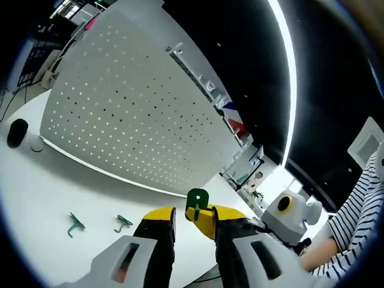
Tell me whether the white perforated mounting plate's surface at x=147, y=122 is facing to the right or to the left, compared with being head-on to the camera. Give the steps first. Normal (right, down, forward): [0.46, 0.53, -0.72]
Result: right
